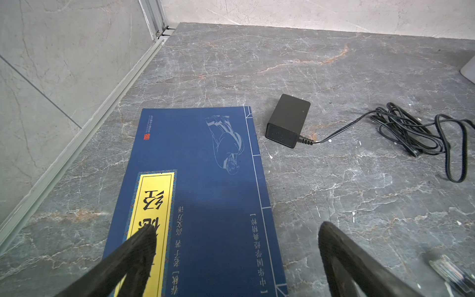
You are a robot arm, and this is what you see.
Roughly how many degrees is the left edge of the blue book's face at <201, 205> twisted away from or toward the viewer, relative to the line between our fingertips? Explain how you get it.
Normal (right, down, forward): [0.05, -0.54, -0.84]
Line between the fingertips: [1.00, 0.00, 0.02]
Result: Toward by 2 degrees
